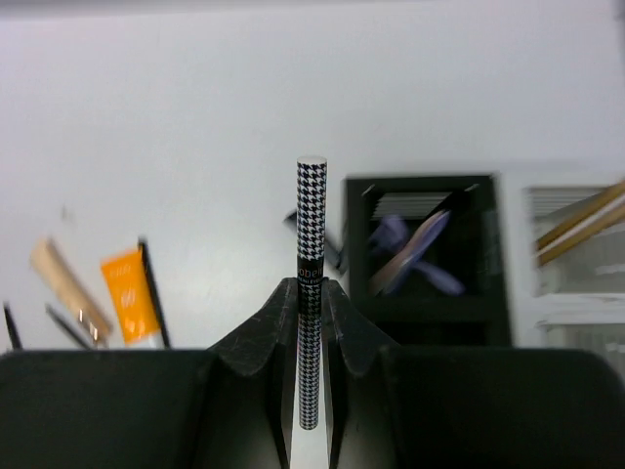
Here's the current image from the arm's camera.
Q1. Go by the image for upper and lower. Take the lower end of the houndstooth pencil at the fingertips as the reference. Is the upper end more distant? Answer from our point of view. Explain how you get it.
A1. Ends: upper (311, 157); lower (308, 429)
Axis, lower to upper (right, down, forward): [0.01, -0.91, -0.42]
Result: no

